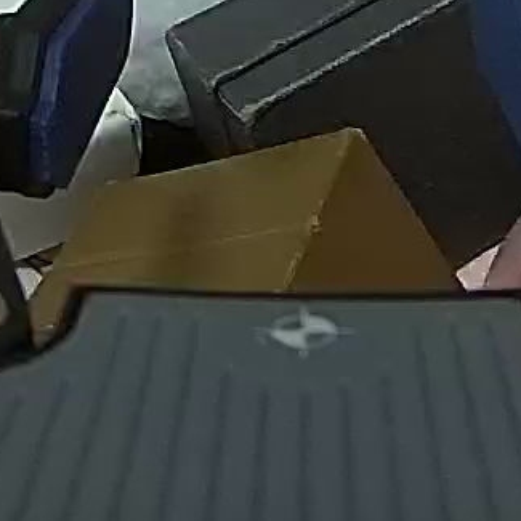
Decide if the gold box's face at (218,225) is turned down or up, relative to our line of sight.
up
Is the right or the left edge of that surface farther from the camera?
the left edge
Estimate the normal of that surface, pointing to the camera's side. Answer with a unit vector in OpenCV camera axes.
[-0.56, -0.59, -0.58]
